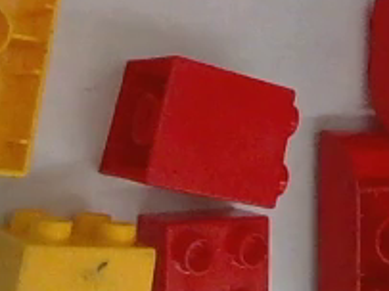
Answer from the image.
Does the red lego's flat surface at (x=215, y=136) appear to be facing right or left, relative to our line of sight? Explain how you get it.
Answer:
Normal (right, down, forward): [0.44, 0.06, -0.89]
Result: Right
